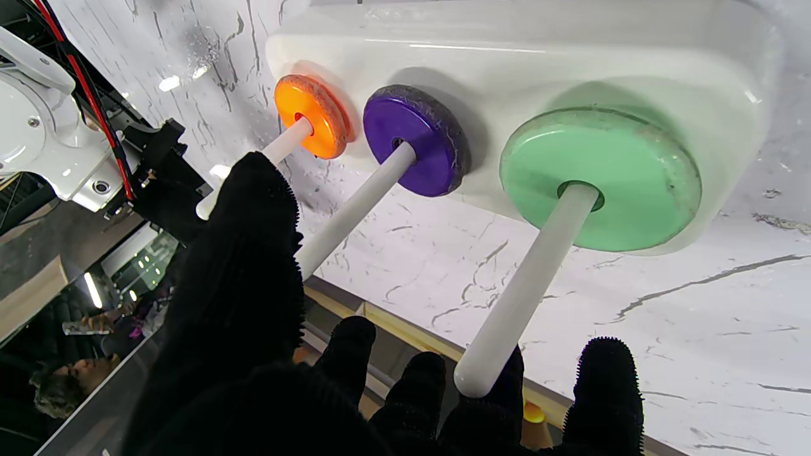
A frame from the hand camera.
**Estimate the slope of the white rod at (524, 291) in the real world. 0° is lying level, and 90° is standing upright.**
87 deg.

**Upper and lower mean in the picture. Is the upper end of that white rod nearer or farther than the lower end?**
Farther.

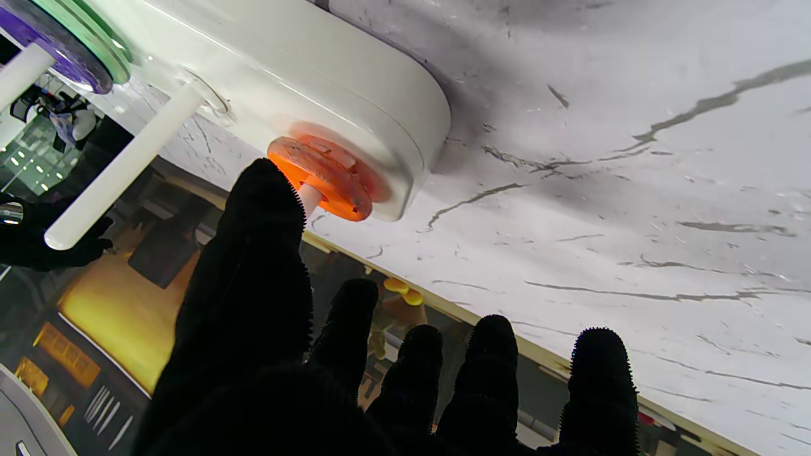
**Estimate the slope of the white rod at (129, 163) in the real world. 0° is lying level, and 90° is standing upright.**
89 deg.

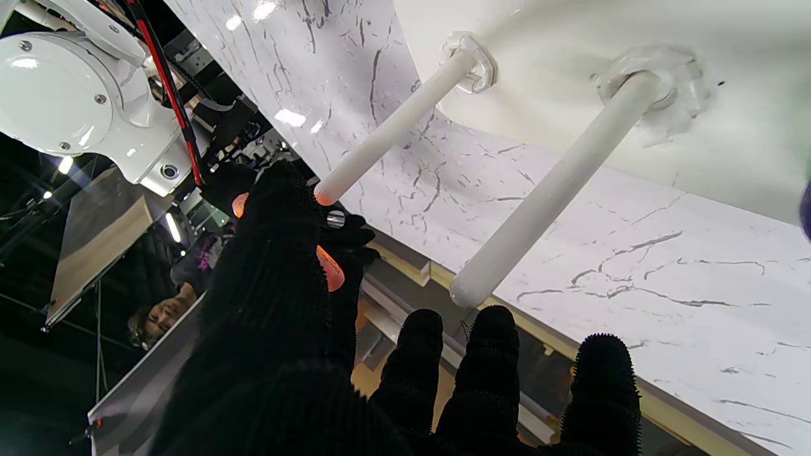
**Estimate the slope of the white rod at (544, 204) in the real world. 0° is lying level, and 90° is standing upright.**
87 deg.

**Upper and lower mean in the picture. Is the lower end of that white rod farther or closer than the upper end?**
Closer.

